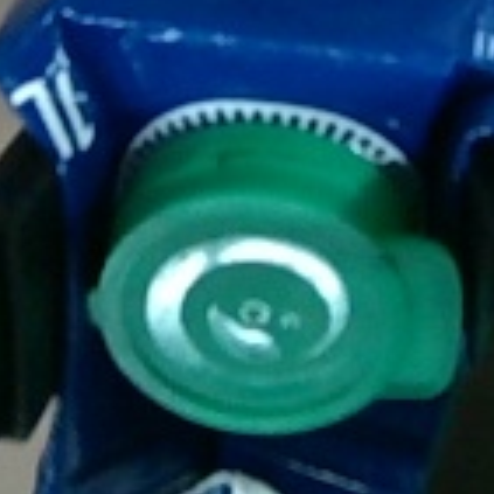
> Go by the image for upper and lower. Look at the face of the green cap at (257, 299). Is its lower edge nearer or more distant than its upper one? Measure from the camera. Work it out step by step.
Normal (right, down, forward): x=-0.14, y=0.57, z=-0.81
Result: More distant.
